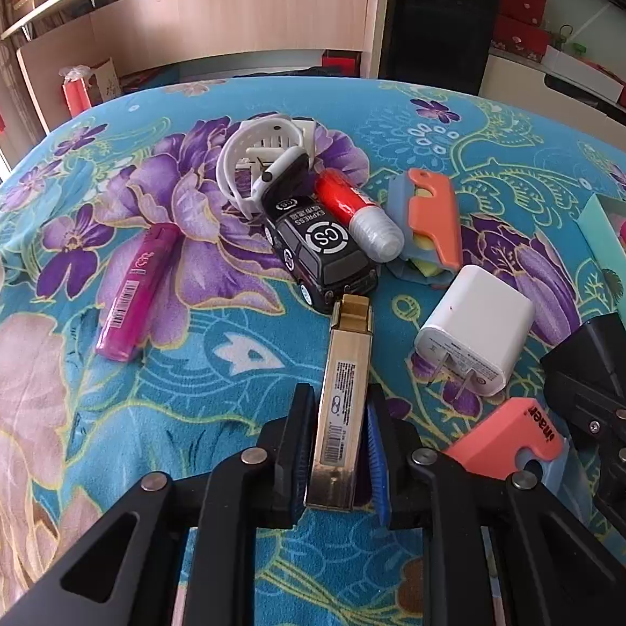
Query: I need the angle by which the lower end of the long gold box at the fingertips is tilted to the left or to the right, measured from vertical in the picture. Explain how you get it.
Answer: Ends: lower column 327, row 510; upper column 355, row 294
Result: 7° left
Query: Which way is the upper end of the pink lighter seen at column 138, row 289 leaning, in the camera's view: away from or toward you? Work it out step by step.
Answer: Ends: upper column 169, row 221; lower column 113, row 360
Axis, lower to upper (right, down, forward): (0.08, -0.86, 0.51)
Result: away
